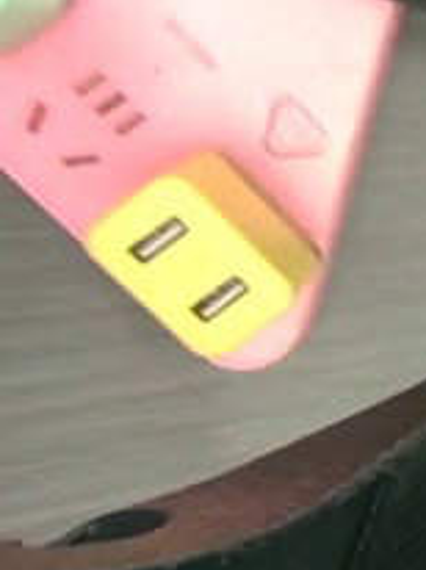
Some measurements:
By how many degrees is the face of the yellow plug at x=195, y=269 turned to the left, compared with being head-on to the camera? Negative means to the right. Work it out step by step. Normal (right, down, forward): [-0.28, 0.12, -0.95]
Result: 17
